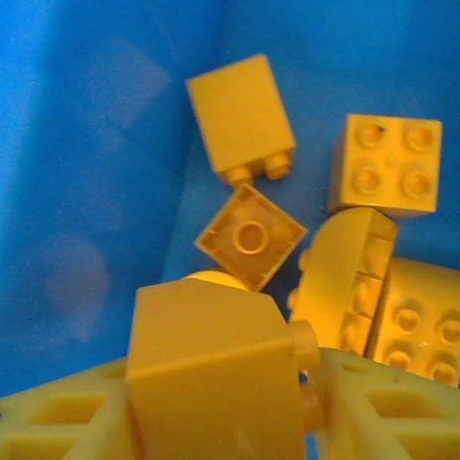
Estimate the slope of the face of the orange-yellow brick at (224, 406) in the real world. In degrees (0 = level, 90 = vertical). 23°
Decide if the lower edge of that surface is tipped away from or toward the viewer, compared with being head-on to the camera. away
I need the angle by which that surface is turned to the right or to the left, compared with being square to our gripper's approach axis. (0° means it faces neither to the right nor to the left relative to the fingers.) right by 9°
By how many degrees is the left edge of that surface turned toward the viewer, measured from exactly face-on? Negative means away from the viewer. 10
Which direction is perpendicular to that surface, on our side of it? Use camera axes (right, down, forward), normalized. x=0.15, y=0.24, z=-0.96
